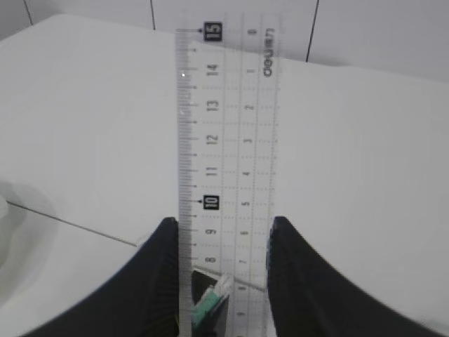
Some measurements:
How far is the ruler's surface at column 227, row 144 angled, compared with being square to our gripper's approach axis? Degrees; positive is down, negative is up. -12
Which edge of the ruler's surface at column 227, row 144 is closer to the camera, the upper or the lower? Upper.
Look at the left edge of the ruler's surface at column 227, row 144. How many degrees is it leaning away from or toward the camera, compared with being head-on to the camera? Toward by 1°.
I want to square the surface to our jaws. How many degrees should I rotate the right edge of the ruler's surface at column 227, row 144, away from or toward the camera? Turn it away from the camera by 1°.
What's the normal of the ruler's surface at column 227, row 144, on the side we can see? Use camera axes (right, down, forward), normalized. [0.00, 0.25, -0.97]
